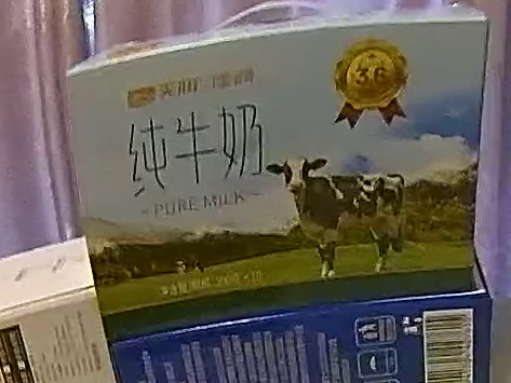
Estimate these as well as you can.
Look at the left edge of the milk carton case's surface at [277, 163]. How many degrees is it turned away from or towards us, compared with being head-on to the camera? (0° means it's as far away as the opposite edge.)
4 degrees away from us.

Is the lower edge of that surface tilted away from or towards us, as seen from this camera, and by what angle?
13 degrees away from us.

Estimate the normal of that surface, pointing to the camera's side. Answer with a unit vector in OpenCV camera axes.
[-0.10, 0.27, -0.96]

